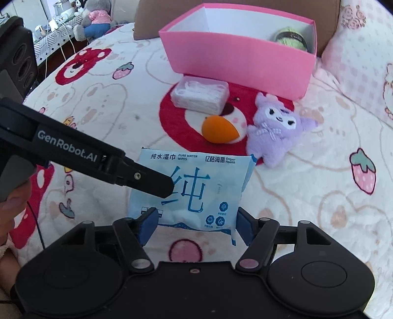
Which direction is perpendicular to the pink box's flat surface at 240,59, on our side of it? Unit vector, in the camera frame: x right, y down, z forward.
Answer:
x=-0.46, y=0.84, z=-0.31
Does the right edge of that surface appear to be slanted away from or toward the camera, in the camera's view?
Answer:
toward the camera
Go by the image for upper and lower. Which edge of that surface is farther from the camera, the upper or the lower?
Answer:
the lower edge
